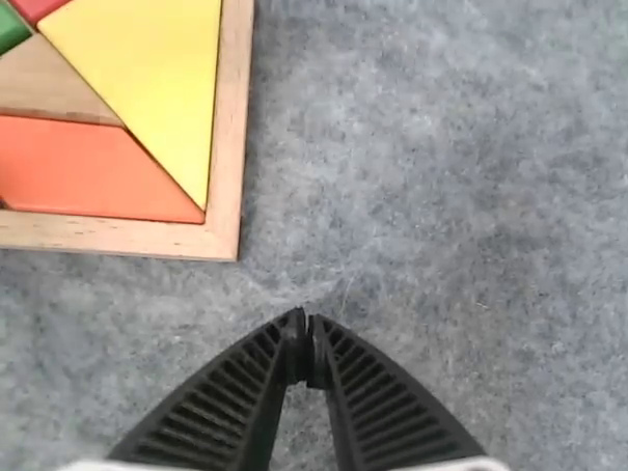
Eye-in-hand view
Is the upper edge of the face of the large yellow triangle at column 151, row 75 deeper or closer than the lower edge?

Deeper.

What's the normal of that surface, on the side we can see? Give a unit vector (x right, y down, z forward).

[0.18, -0.18, -0.97]

